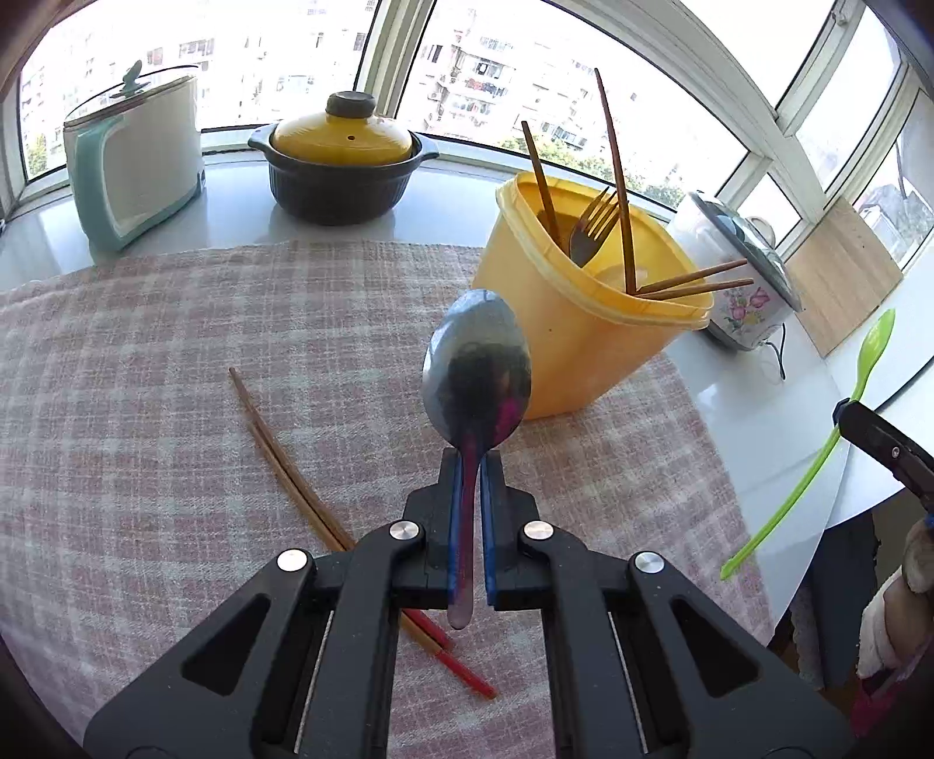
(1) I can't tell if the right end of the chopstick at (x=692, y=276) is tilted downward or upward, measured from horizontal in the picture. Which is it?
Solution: upward
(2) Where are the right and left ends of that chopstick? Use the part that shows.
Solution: (x=747, y=260) and (x=636, y=292)
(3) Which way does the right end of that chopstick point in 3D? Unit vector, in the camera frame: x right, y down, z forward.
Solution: x=0.90, y=-0.26, z=-0.35
